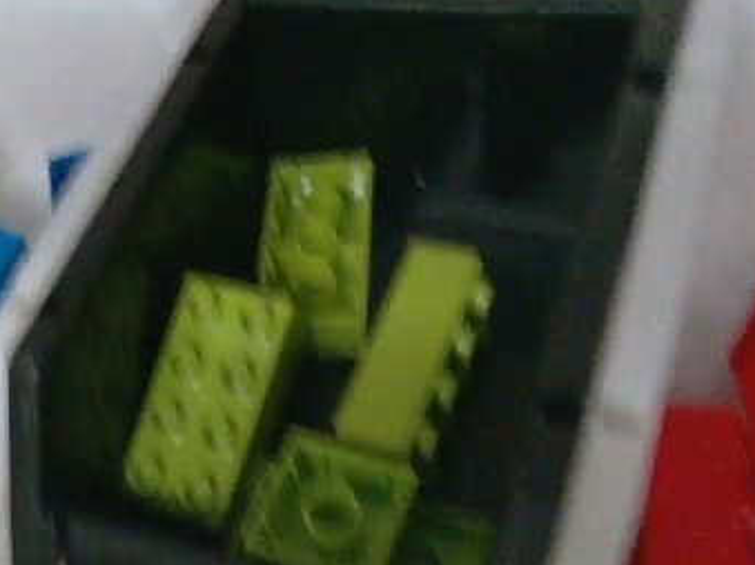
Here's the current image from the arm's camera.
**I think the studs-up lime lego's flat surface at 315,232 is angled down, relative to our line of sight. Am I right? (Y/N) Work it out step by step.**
Normal (right, down, forward): [-0.09, -0.60, -0.80]
Result: N

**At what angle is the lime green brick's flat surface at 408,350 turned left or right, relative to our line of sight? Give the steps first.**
Normal (right, down, forward): [-0.07, -0.63, -0.77]
Result: Left by 2 deg

